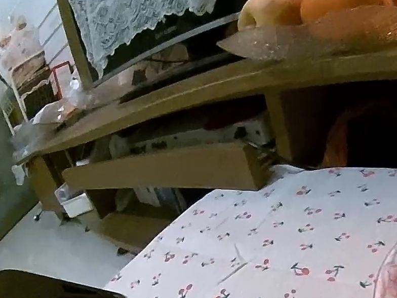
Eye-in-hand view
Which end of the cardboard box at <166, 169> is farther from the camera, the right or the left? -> left
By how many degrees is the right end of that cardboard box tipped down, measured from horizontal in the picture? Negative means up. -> -4
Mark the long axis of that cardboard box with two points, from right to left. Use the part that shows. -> <271, 167> and <62, 182>
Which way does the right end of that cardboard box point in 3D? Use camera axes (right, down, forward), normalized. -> (0.59, -0.03, -0.81)
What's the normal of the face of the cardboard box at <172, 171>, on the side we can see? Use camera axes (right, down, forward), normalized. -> (-0.75, 0.36, -0.56)
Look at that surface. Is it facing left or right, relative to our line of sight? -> left
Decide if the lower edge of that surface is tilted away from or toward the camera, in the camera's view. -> away
